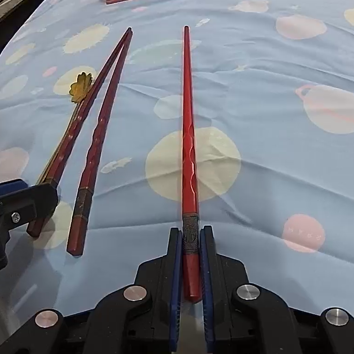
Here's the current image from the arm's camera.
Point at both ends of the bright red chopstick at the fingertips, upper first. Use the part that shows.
(x=185, y=26) and (x=192, y=303)
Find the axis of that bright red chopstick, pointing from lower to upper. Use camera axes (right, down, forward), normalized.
x=0.01, y=-0.80, z=0.60
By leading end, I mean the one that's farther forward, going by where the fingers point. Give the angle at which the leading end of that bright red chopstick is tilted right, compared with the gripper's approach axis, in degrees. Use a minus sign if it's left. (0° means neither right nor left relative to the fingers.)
-2
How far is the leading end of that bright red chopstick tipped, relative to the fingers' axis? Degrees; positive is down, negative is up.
-36
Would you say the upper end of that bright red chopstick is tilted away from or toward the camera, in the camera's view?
away
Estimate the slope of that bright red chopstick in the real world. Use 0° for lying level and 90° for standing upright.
2°
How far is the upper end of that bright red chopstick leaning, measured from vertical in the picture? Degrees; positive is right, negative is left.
-1
